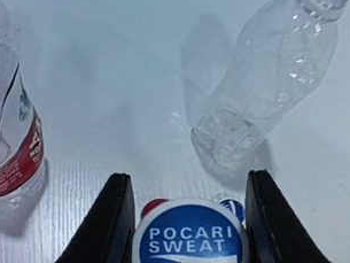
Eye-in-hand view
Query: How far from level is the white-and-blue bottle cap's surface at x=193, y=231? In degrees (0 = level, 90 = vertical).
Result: 6 deg.
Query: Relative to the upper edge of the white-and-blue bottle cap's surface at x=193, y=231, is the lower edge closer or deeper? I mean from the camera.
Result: Closer.
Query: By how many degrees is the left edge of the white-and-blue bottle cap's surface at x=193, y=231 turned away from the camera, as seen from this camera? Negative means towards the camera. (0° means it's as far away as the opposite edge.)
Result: -6
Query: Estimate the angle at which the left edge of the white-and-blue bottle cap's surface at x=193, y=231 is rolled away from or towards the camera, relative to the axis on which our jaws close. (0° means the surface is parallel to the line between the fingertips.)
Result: 4 deg towards.
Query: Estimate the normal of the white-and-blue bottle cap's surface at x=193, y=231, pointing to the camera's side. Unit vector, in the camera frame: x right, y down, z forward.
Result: (0.06, -0.40, -0.92)
